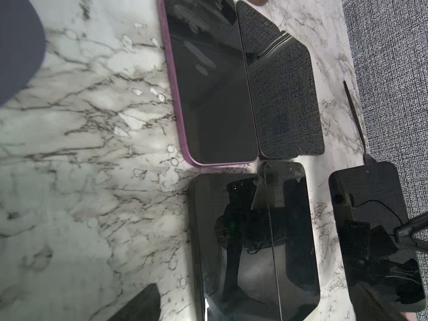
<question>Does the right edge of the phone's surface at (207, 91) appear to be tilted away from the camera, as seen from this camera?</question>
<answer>Yes.</answer>
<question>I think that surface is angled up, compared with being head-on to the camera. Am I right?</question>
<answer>Yes.</answer>
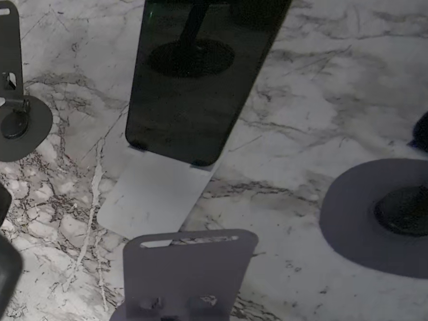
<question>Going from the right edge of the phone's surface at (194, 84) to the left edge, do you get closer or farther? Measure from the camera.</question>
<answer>Farther.</answer>
